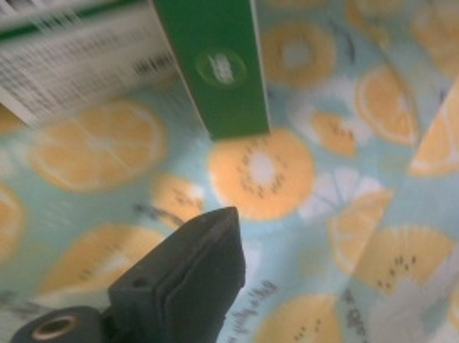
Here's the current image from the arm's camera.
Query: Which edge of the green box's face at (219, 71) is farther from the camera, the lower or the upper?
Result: Lower
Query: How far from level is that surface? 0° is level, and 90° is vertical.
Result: 85 degrees
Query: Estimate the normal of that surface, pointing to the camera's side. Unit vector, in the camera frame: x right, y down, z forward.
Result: (0.09, 0.83, -0.55)
